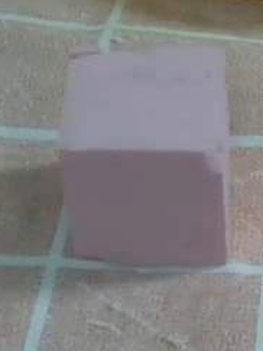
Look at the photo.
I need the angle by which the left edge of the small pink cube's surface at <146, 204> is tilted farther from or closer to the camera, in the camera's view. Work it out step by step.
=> Normal (right, down, forward): [-0.11, 0.69, -0.71]
Result: farther from the camera by 8 degrees
